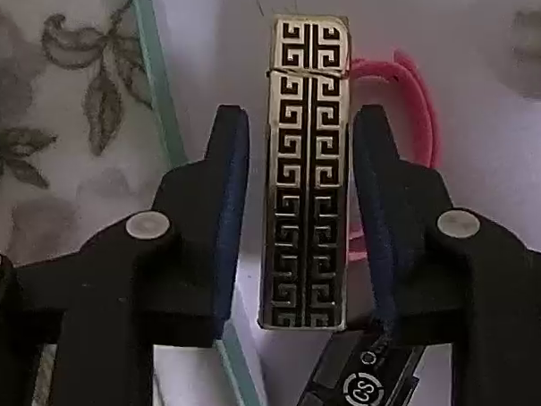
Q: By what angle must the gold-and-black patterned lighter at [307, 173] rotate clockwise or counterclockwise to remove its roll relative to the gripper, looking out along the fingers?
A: 0 deg
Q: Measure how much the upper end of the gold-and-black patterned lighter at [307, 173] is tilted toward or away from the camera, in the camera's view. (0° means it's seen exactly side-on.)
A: 6 deg away
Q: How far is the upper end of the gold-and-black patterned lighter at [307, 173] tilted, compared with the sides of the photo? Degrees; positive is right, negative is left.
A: 0
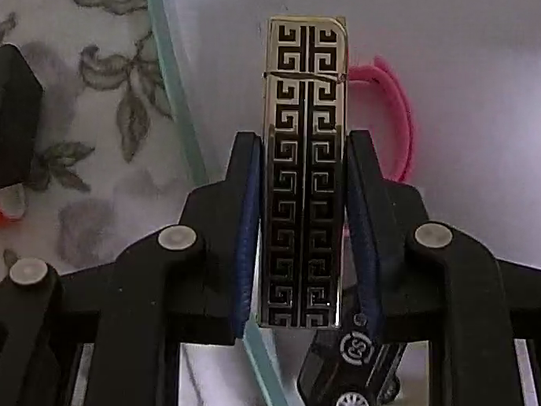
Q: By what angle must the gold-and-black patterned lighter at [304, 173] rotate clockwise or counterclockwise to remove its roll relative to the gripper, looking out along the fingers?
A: turn it 3 deg counterclockwise
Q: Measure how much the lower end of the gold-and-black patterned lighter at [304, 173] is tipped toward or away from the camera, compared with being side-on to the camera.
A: 2 deg away
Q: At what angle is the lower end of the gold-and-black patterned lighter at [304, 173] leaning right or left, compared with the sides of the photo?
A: 3 deg left
